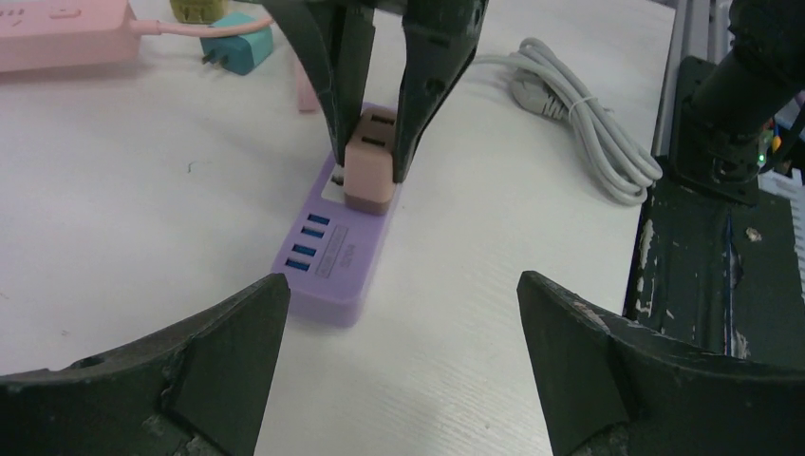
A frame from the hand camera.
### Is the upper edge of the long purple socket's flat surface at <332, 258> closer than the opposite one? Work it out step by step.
Normal (right, down, forward): [0.07, -0.51, -0.86]
Result: no

